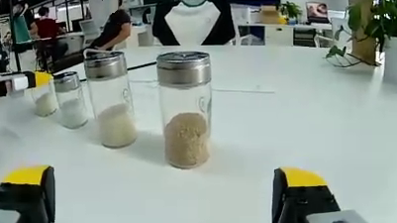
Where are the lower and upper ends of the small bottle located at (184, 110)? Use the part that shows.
(186, 168) and (182, 51)
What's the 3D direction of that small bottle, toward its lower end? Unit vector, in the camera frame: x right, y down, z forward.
x=0.01, y=0.90, z=0.43
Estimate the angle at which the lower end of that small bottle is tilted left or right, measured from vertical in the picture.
2 degrees right
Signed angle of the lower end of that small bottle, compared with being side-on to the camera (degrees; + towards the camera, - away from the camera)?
-27
